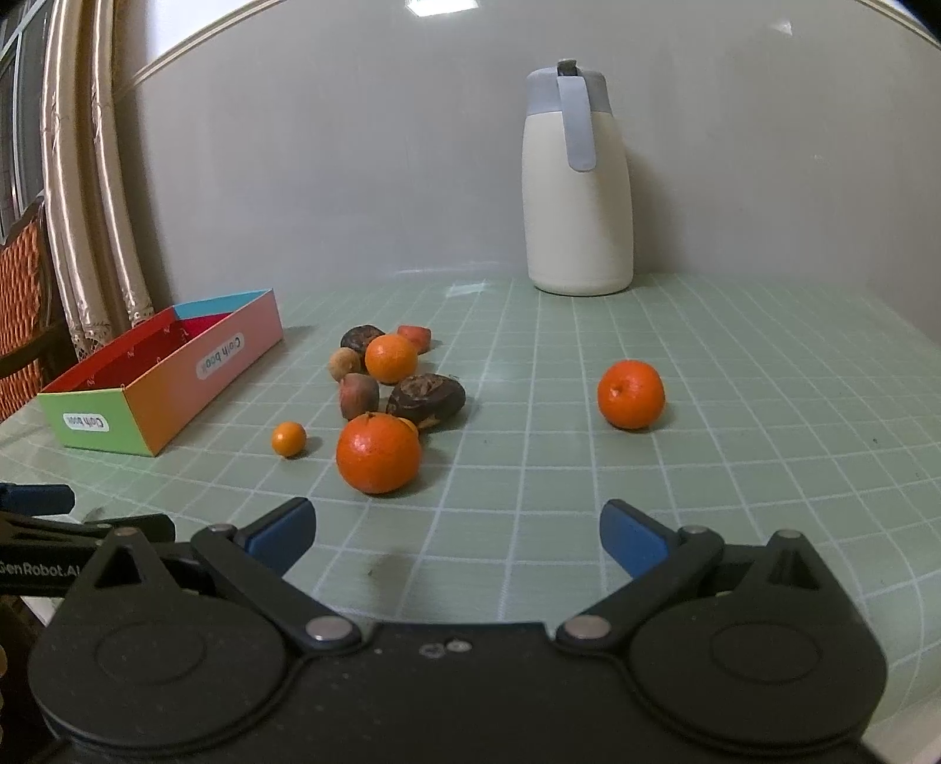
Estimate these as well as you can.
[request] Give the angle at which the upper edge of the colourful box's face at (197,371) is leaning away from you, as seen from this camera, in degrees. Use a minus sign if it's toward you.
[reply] 3
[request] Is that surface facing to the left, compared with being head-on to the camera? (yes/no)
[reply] No
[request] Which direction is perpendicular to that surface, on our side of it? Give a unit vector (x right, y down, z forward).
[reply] x=0.99, y=-0.01, z=-0.13
